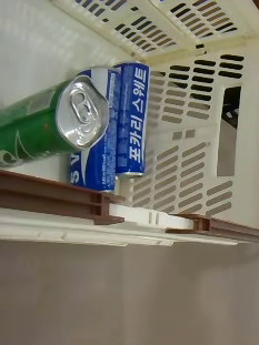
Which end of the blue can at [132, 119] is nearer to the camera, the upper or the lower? the lower end
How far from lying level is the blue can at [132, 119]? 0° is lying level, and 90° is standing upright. 2°
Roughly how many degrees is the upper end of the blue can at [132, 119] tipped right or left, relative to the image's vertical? right by 4°
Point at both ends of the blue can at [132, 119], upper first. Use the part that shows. [137, 62] and [130, 176]
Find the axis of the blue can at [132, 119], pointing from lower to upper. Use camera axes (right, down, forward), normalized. x=-0.01, y=-1.00, z=0.09
